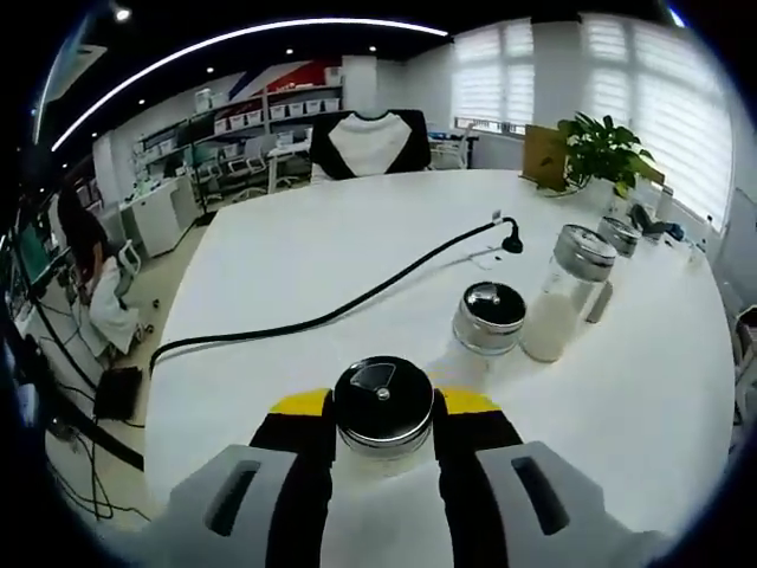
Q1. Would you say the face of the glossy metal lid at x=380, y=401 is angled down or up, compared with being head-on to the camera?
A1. Up.

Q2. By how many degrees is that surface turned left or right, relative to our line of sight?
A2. Left by 4°.

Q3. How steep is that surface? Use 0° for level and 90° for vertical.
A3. 7°.

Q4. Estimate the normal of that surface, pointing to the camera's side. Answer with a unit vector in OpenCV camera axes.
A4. [-0.07, -0.72, -0.69]

